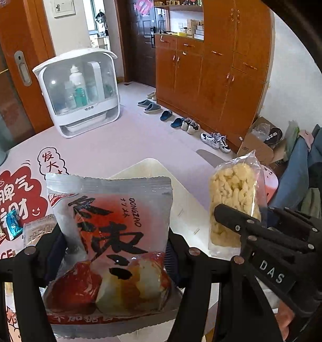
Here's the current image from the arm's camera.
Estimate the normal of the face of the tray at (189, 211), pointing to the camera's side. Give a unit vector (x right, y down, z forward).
(-0.75, 0.40, -0.53)
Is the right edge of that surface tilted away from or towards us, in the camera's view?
Towards us
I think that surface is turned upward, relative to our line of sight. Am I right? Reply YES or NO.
NO
